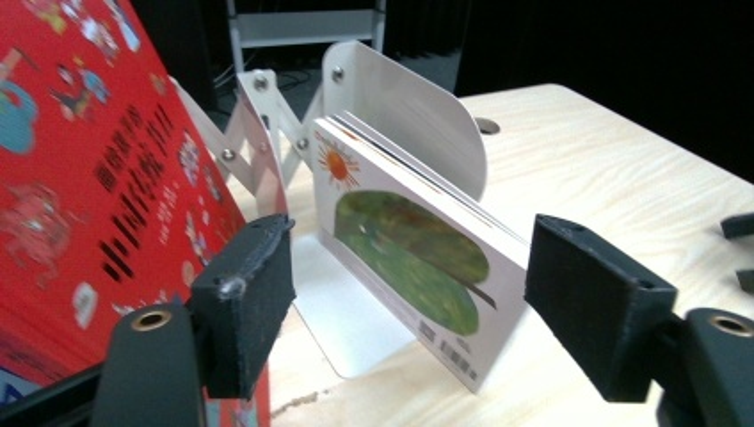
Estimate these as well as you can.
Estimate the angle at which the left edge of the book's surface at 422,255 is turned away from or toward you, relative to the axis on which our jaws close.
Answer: 46° away.
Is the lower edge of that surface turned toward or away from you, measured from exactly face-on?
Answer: Away.
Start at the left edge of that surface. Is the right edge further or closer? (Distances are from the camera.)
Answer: Closer.
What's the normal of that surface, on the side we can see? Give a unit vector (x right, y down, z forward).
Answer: (-0.72, 0.44, -0.53)
